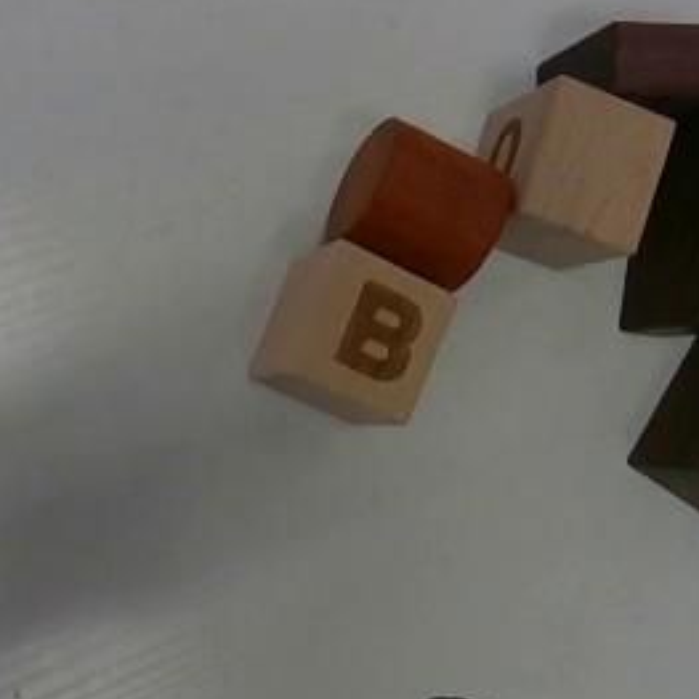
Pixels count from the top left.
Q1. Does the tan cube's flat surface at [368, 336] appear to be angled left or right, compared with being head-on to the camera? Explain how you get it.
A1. Normal (right, down, forward): x=0.37, y=-0.04, z=-0.93
Result: Right

